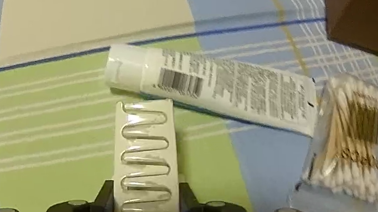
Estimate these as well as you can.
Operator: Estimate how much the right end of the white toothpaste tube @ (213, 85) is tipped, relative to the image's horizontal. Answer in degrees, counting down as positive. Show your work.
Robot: Ends: right (318, 110); left (106, 62)
Result: 13
